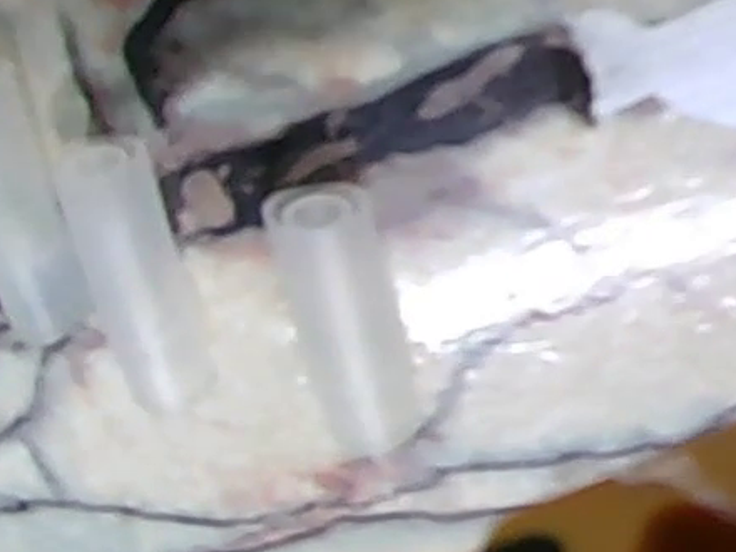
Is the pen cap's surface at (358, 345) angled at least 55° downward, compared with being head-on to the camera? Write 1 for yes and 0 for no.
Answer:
0
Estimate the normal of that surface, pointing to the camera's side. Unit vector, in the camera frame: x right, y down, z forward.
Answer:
(-0.02, 0.51, -0.86)
